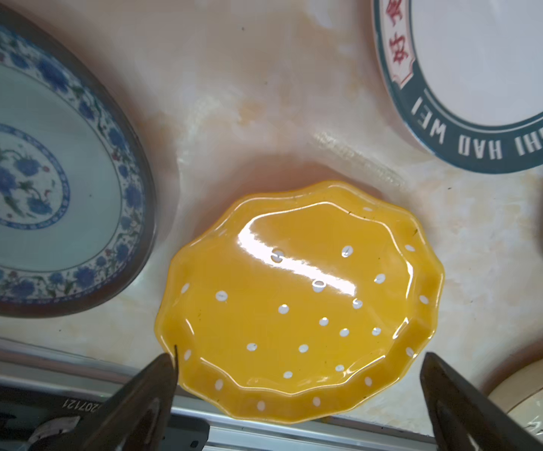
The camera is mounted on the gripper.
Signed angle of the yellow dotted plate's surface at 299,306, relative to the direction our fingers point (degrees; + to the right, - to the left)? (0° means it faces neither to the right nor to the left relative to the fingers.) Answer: 7
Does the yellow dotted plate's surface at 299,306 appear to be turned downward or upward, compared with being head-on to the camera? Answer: downward
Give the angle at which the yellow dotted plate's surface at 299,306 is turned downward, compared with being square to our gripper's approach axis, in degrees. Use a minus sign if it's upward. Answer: -1
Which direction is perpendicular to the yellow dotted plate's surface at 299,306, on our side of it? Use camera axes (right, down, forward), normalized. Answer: x=0.04, y=0.44, z=-0.90
